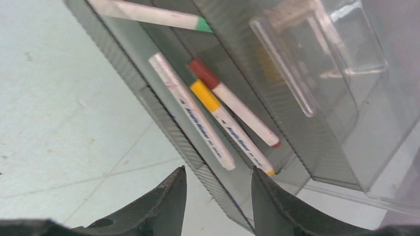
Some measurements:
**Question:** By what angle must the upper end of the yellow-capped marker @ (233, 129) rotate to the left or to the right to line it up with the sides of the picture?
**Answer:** turn it 40° right

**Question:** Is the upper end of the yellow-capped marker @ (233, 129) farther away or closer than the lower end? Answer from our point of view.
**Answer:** closer

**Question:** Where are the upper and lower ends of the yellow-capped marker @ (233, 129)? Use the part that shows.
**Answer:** (194, 82) and (272, 175)

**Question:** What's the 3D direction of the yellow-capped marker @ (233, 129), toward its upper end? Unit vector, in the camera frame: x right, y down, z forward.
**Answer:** x=-0.63, y=-0.73, z=-0.25

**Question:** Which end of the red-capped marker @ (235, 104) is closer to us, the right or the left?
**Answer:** left

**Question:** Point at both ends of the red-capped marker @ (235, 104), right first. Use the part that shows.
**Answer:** (278, 146) and (191, 62)

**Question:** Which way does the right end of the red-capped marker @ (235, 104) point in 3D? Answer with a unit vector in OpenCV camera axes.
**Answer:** x=0.72, y=0.63, z=0.29

